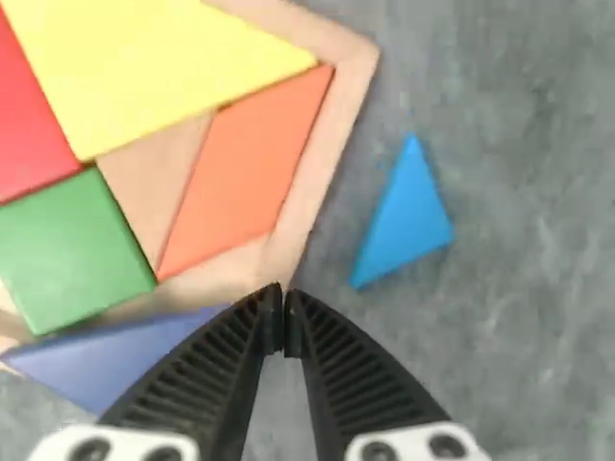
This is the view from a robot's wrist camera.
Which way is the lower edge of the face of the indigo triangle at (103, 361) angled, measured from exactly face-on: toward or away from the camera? Away.
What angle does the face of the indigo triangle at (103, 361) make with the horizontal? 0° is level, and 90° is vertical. 3°.
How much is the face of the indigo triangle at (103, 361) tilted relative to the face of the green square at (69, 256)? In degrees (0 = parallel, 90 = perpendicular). 4°.
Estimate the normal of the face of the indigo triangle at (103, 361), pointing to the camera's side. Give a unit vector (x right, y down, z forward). [0.14, 0.13, -0.98]
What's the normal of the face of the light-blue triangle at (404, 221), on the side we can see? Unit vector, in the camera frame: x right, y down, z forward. [0.06, 0.15, -0.99]
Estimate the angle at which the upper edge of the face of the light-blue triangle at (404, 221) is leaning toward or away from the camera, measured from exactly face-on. Toward by 8°.
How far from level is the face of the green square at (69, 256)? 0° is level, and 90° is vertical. 2°.
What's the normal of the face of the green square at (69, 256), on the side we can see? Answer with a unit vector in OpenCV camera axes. [0.07, 0.13, -0.99]
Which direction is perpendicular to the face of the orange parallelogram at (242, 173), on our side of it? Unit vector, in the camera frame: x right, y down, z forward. [0.12, 0.14, -0.98]
